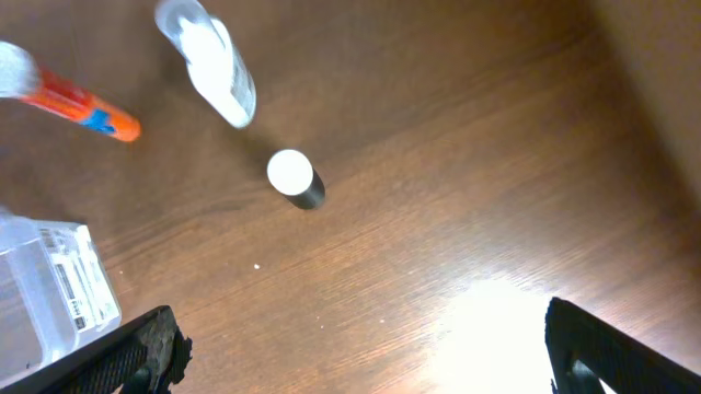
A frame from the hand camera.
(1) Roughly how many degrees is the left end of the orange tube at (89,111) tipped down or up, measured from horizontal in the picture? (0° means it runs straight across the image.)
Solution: up by 25 degrees
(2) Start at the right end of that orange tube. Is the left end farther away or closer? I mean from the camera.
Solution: closer
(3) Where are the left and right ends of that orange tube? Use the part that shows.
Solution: (29,83) and (139,134)
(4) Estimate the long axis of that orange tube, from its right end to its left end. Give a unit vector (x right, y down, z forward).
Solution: [0.05, -0.08, -1.00]
